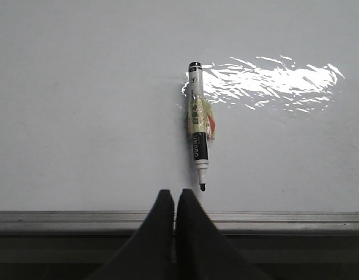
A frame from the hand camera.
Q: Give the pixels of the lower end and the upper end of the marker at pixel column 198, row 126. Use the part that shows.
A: column 203, row 191 and column 193, row 62
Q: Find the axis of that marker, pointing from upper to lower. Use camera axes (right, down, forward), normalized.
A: [0.05, 0.97, -0.23]
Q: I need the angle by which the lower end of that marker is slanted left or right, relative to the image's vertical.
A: Right by 4°.
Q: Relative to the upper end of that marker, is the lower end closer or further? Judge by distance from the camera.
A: Closer.
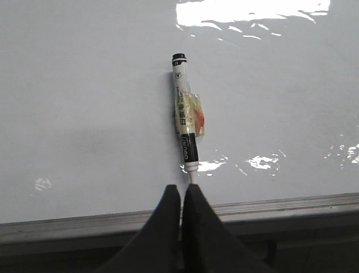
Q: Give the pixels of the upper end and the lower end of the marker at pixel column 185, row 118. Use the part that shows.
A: column 178, row 53 and column 193, row 182
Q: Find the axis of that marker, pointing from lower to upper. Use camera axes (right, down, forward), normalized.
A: [-0.11, -0.99, 0.00]
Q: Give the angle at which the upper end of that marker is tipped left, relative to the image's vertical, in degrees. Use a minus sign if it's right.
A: 7
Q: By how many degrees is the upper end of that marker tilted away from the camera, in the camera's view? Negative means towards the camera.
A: 4
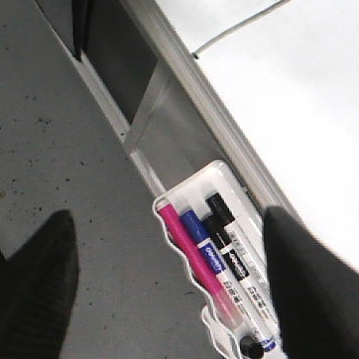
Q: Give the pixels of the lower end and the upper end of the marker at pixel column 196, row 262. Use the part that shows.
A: column 238, row 326 and column 159, row 203
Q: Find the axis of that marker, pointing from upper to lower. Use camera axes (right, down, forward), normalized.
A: [0.55, 0.83, -0.01]
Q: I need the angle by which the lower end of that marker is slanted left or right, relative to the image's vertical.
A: Right by 33°.
